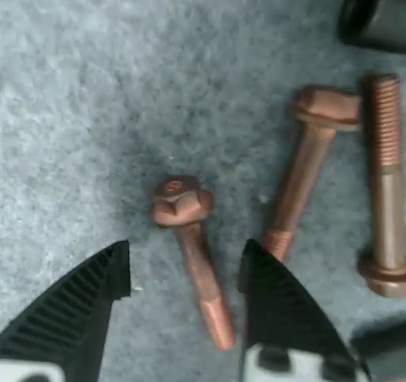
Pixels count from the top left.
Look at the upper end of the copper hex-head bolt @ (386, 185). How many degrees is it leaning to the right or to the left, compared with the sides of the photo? 1° left
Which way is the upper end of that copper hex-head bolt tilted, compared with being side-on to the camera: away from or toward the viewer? toward
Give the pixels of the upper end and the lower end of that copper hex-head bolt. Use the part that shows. (383, 74) and (387, 296)
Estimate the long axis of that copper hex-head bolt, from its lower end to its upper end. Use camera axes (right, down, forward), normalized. (-0.17, -0.93, -0.32)
